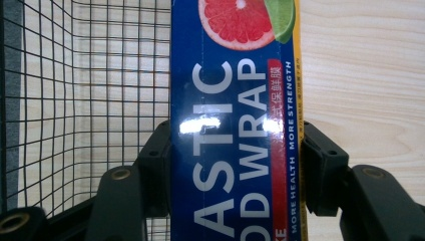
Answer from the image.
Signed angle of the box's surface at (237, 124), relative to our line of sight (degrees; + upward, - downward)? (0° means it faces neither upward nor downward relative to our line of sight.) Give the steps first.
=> Normal (right, down, forward): x=-0.01, y=-0.08, z=-1.00
Result: 4
